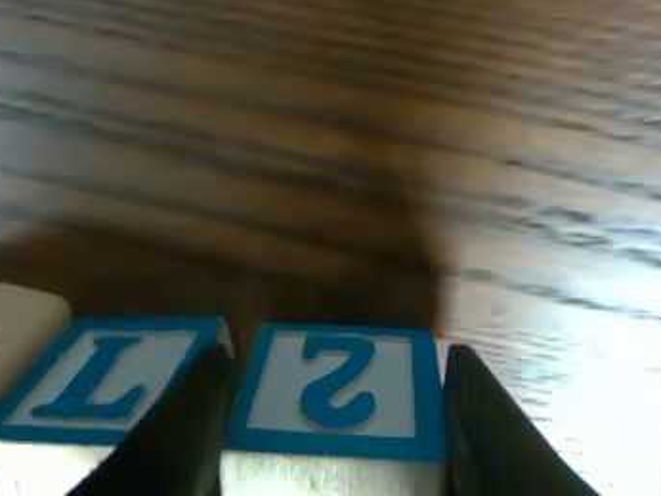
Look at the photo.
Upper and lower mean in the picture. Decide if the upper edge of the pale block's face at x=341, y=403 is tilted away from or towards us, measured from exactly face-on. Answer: away from us
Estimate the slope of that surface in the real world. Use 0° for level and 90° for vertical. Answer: 89°
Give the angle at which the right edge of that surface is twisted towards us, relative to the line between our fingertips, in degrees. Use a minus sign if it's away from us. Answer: 2
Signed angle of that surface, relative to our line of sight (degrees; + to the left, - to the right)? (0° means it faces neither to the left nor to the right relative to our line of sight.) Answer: 2
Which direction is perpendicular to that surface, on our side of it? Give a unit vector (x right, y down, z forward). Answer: (-0.03, -0.86, -0.50)
